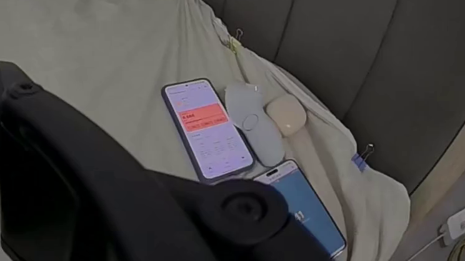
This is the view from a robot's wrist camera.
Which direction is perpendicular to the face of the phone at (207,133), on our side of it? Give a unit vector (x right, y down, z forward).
x=0.30, y=-0.57, z=-0.76
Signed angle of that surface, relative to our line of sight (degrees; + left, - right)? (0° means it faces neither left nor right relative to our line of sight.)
-18
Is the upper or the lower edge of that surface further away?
the upper edge
